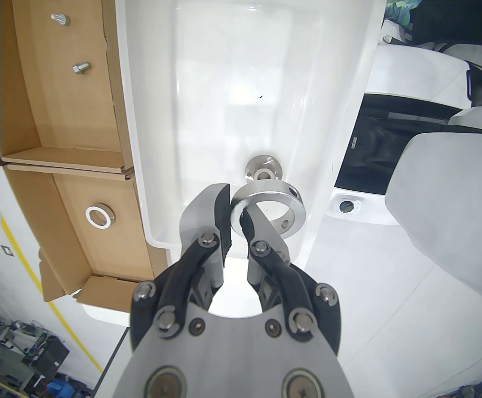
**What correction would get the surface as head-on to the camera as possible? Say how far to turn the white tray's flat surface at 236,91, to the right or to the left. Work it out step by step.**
Normal (right, down, forward): (-0.05, 0.44, -0.90)
Result: Turn it right by 4°.

